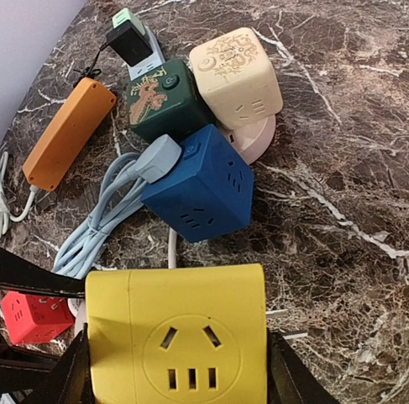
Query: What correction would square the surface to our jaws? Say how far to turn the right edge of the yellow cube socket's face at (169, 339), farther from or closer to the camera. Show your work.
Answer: Normal (right, down, forward): [0.00, -0.22, -0.97]
Line between the fingertips: [1.00, -0.01, 0.05]
Result: Turn it 3 deg farther from the camera.
